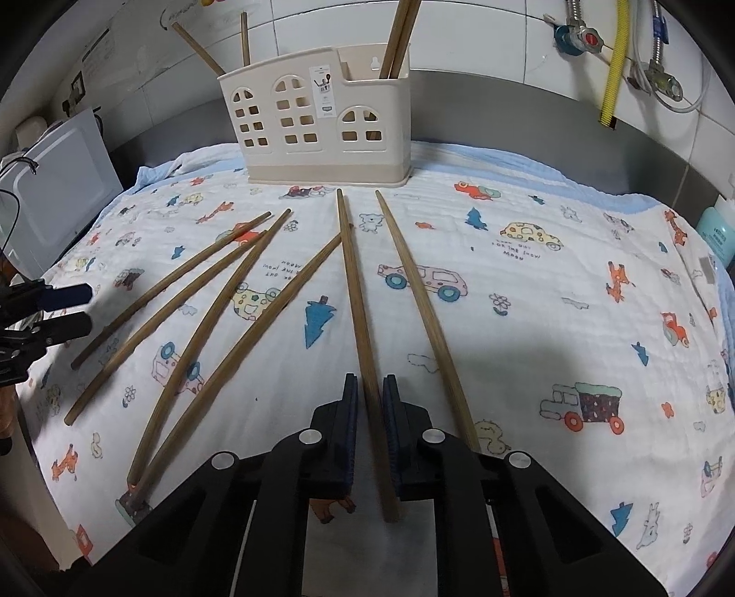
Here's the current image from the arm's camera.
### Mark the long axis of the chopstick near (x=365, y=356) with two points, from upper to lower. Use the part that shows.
(x=341, y=189) and (x=392, y=522)

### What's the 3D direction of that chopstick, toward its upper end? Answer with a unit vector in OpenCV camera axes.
x=-0.13, y=-0.75, z=0.65

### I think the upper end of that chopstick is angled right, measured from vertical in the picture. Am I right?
No.

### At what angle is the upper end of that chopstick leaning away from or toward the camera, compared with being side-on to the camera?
Away by 43°.

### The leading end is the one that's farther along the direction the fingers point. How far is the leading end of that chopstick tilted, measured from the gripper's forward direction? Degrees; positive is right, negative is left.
-10

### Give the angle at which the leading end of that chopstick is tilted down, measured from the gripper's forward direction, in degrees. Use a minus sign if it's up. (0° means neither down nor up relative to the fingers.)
-37

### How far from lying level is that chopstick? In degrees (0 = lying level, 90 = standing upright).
1°.

